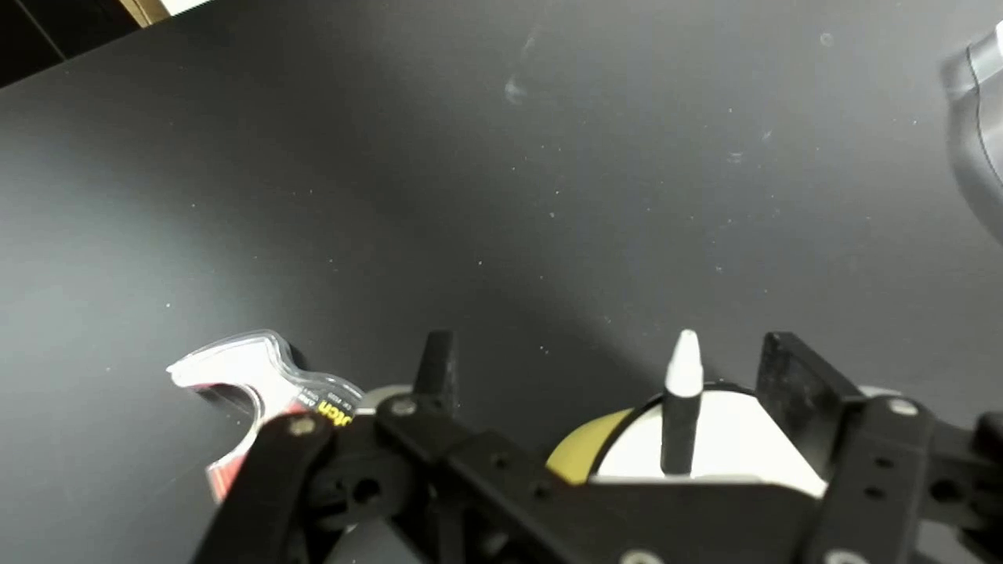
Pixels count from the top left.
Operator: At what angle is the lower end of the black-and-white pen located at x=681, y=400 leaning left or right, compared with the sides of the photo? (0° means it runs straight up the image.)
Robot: 5° left
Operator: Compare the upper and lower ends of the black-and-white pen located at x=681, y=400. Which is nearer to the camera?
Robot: The upper end
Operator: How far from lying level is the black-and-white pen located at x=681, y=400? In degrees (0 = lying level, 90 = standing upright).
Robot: 42°
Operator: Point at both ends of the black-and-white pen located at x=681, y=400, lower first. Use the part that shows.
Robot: x=674, y=475 and x=688, y=329
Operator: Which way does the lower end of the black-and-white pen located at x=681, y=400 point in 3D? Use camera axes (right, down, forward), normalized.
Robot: (0.07, 0.89, 0.45)
